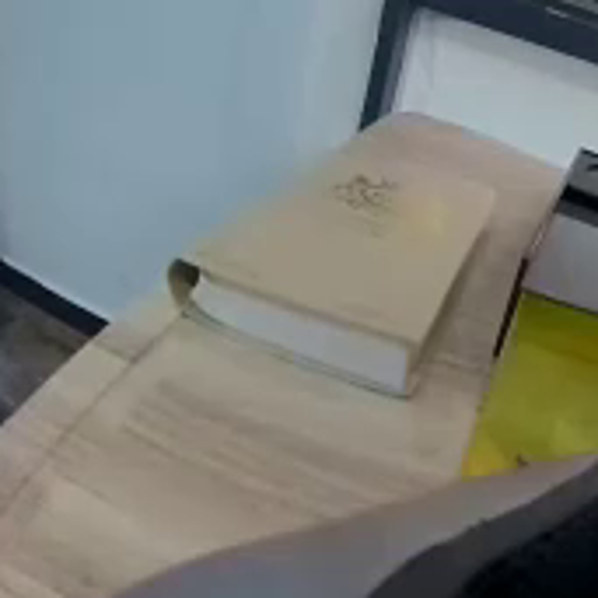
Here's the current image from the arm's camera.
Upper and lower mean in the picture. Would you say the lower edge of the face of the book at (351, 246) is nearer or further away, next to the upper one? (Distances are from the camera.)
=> Nearer.
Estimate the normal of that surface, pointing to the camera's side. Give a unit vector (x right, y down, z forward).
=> (0.01, -0.78, -0.63)
